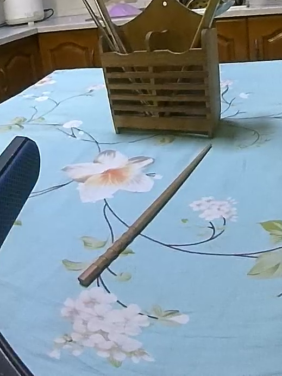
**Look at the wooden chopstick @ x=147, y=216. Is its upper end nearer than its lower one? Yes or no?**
no

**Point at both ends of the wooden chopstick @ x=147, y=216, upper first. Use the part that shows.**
x=210, y=143 and x=80, y=284

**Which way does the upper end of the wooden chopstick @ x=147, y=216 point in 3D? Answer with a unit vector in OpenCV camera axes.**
(0.54, -0.54, 0.65)

